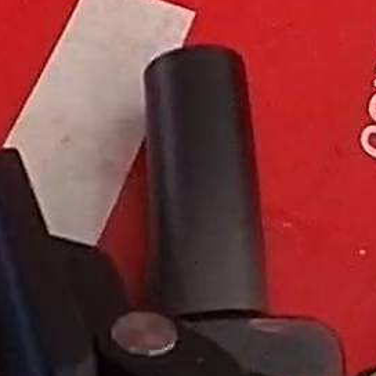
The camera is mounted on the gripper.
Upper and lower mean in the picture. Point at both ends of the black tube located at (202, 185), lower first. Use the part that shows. (207, 324) and (192, 46)
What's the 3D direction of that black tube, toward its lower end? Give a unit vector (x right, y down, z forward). [0.06, 0.92, -0.38]
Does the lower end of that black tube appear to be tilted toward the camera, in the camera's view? Yes.
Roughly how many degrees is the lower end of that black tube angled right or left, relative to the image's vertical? 3 deg right.
